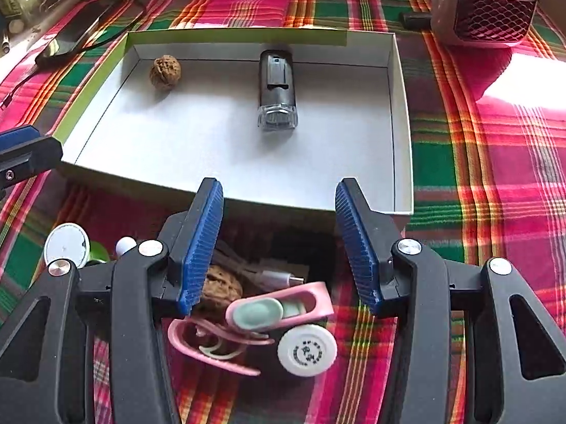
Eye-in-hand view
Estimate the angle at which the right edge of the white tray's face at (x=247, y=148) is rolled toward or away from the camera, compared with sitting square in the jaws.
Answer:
Toward by 6 deg.
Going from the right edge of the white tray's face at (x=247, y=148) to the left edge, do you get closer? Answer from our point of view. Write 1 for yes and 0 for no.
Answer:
0
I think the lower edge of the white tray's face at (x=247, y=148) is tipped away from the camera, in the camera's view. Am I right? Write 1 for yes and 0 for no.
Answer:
0
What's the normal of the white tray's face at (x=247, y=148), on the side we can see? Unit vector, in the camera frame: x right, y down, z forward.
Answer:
x=-0.09, y=-0.38, z=-0.92
